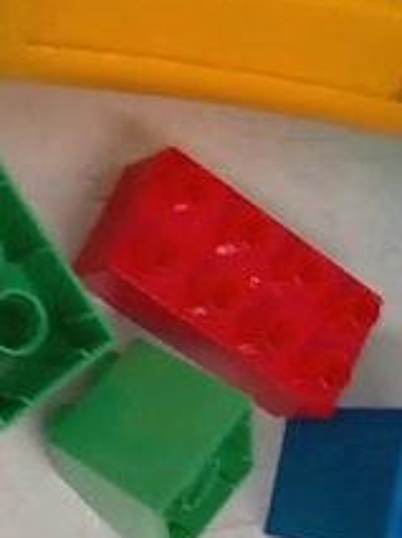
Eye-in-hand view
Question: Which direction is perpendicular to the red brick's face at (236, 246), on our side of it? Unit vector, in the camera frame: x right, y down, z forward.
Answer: (0.53, -0.11, -0.84)

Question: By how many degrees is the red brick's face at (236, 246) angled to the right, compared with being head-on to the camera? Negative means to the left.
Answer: 34

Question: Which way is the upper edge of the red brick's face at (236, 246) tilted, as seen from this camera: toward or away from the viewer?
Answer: Away

